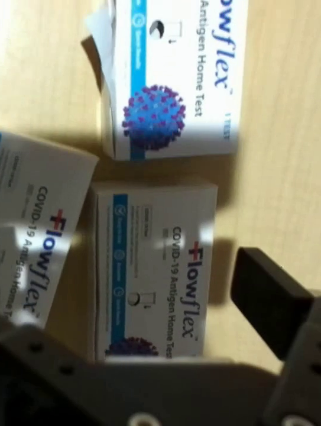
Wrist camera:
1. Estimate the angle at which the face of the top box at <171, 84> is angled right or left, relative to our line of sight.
Right by 20°
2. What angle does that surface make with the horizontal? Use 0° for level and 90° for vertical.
3°
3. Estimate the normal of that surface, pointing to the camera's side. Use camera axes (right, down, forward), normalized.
[0.32, 0.23, -0.92]
